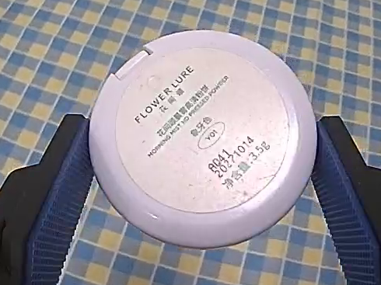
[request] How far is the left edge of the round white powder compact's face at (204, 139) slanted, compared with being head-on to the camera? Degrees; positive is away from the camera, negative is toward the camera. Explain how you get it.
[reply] Normal (right, down, forward): (-0.04, -0.21, -0.98)
Result: 1
